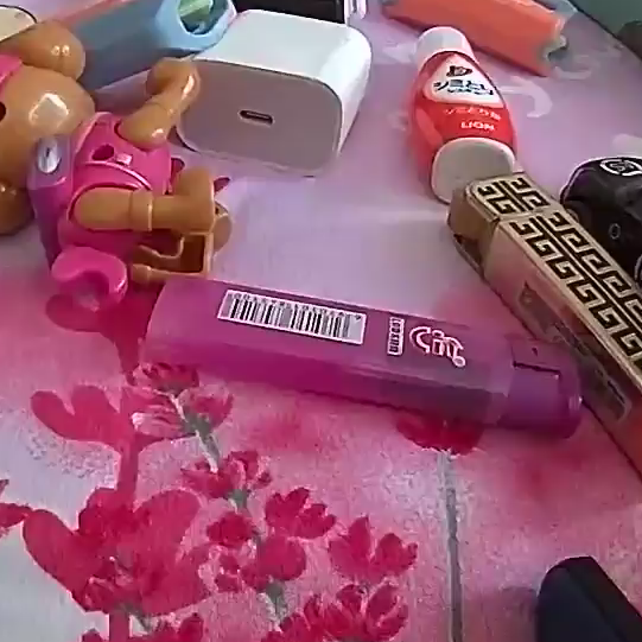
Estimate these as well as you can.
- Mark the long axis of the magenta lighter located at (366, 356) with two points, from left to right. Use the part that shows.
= (150, 310) and (581, 404)
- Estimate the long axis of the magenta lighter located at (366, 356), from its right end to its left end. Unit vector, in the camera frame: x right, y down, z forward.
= [-0.98, -0.21, 0.05]
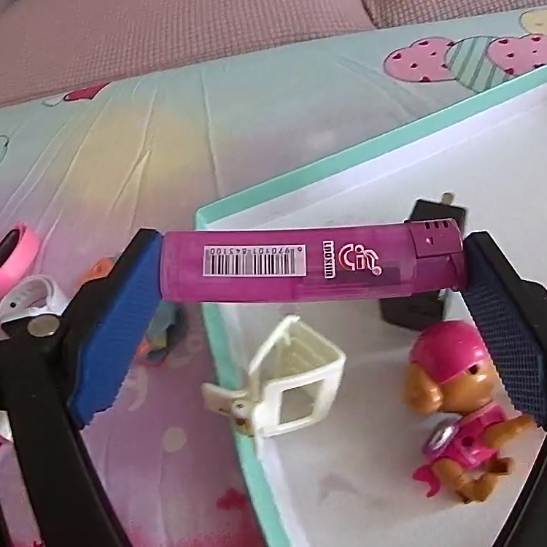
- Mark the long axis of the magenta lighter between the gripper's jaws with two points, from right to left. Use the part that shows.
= (466, 250) and (156, 271)
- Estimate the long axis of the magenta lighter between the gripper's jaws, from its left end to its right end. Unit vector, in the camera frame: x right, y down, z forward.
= [1.00, -0.05, -0.07]
